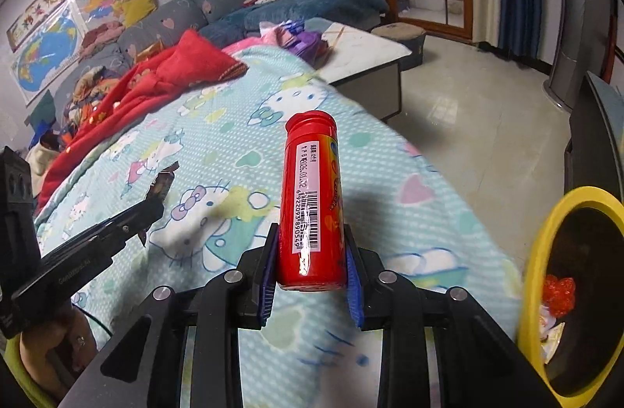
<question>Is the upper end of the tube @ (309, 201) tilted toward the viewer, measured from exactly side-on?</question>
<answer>no</answer>
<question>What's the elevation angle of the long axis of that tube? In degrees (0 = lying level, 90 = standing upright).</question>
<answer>7 degrees</answer>
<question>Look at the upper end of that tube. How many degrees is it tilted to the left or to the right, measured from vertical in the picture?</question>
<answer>0 degrees</answer>
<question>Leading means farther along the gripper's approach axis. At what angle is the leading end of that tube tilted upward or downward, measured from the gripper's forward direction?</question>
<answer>upward by 41 degrees</answer>
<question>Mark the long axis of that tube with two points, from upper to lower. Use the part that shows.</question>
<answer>(310, 110) and (310, 291)</answer>
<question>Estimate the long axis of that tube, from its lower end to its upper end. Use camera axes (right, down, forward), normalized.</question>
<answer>x=0.00, y=-0.90, z=0.44</answer>
